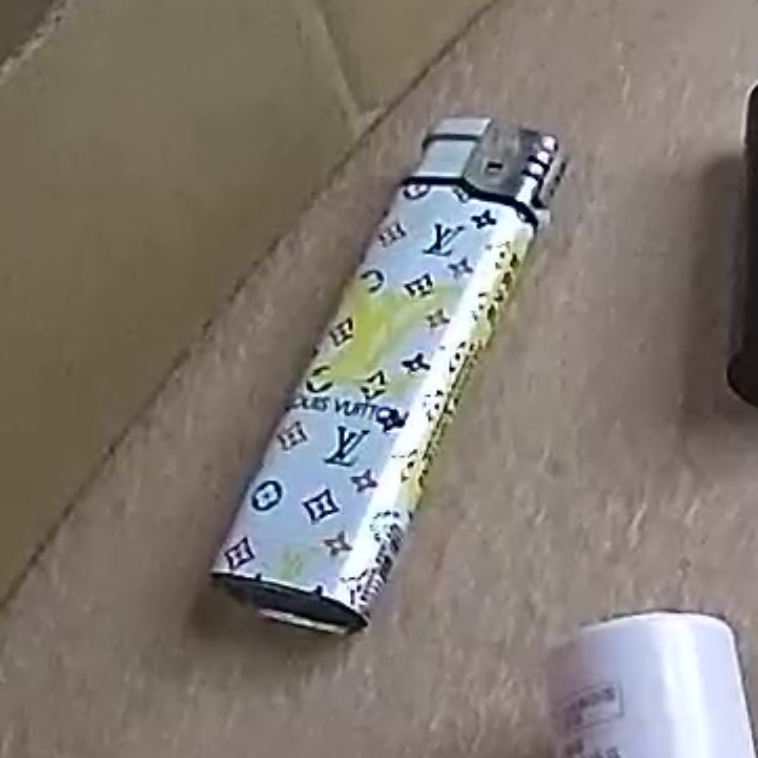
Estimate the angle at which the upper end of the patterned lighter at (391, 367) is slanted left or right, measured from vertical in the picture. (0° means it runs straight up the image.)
right by 26 degrees
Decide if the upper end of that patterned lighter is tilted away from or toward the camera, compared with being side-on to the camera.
away from the camera
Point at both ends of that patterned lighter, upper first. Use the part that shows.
(519, 120) and (272, 619)
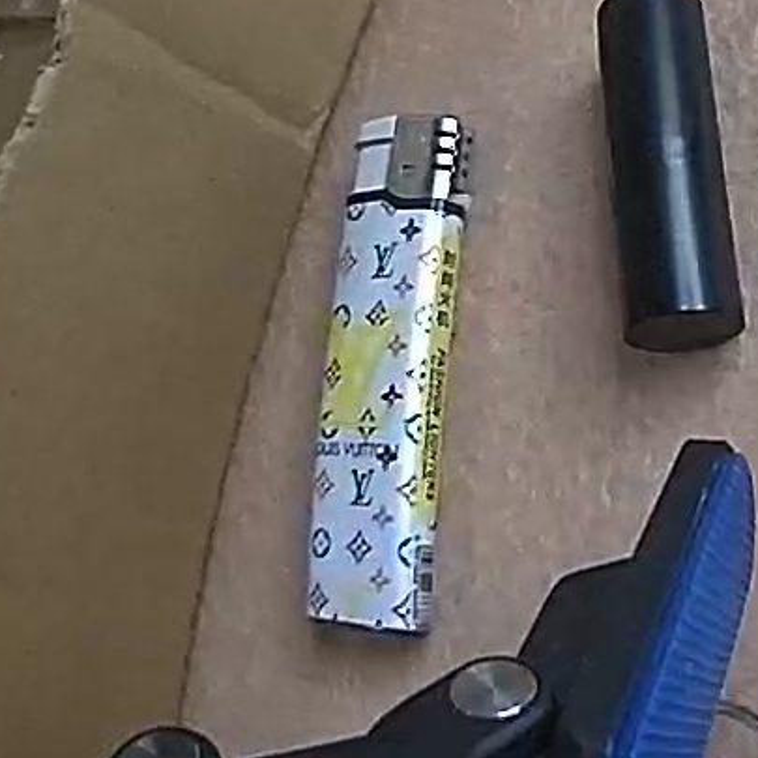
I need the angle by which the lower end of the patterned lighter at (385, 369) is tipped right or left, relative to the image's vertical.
left by 5 degrees
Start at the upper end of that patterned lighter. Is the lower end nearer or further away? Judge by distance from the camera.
nearer
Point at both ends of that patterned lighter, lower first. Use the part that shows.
(373, 629) and (416, 110)
